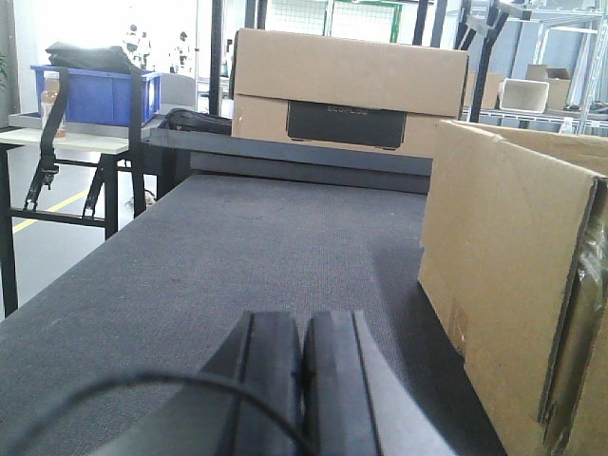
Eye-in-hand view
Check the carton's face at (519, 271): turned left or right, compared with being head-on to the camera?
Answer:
left
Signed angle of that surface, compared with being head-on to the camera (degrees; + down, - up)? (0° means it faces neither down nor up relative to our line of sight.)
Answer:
-3
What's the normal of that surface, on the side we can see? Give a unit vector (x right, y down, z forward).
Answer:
x=-1.00, y=-0.05, z=0.01
